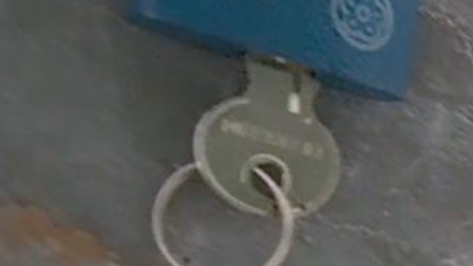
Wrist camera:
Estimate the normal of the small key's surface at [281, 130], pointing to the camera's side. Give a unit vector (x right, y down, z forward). (0.24, 0.00, -0.97)
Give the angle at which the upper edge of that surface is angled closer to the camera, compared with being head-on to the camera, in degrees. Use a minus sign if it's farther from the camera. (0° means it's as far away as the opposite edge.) 0
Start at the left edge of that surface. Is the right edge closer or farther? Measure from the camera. Farther.
